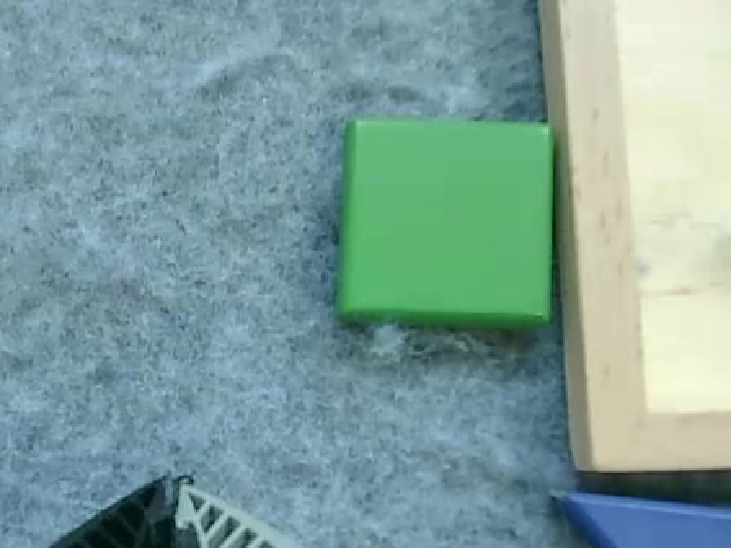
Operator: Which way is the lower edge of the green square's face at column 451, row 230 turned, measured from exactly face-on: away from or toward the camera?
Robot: Toward
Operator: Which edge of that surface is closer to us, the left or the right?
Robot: Left
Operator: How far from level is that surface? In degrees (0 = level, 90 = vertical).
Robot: 1°
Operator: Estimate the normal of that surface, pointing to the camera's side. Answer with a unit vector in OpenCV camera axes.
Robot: x=0.14, y=-0.25, z=-0.96
